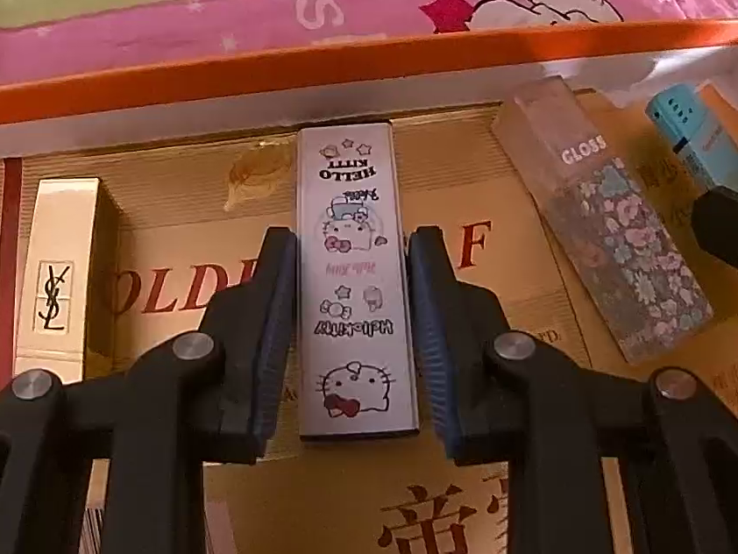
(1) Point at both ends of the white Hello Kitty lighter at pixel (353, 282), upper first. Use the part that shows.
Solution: (341, 125) and (366, 436)
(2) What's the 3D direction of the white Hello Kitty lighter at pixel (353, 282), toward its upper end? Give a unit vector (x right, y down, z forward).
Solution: [-0.09, -0.95, 0.30]
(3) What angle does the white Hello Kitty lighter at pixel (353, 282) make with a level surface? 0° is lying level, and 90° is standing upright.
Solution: 2°
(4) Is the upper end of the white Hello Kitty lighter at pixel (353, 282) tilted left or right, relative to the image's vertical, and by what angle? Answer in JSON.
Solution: {"direction": "left", "degrees": 5}
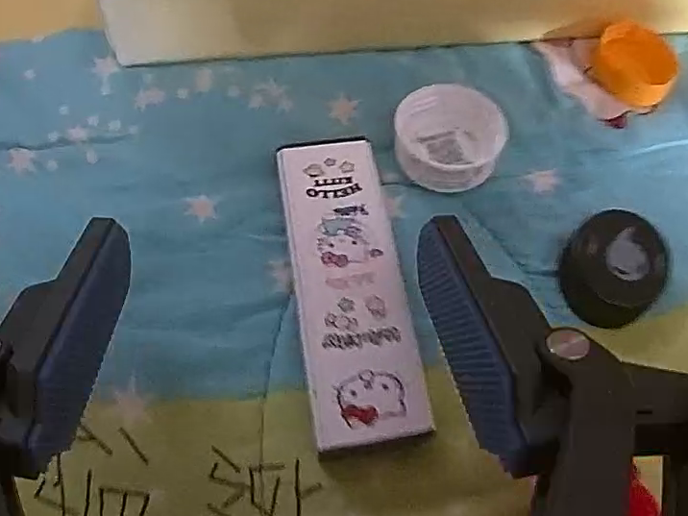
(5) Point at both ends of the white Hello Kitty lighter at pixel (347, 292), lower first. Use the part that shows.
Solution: (368, 445) and (324, 139)
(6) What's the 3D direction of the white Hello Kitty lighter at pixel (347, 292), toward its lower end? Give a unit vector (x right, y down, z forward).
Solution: [0.14, 0.90, -0.41]
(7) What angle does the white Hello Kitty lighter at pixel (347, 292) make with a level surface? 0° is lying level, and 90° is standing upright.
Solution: 1°
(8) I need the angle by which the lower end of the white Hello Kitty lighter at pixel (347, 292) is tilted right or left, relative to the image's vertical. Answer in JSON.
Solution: {"direction": "right", "degrees": 8}
